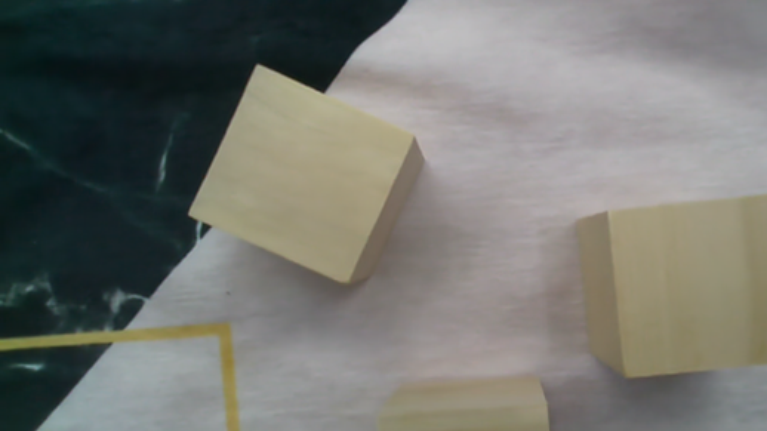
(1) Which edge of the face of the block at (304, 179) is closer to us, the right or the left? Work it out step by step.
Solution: Normal (right, down, forward): [-0.11, -0.07, -0.99]
Result: Right
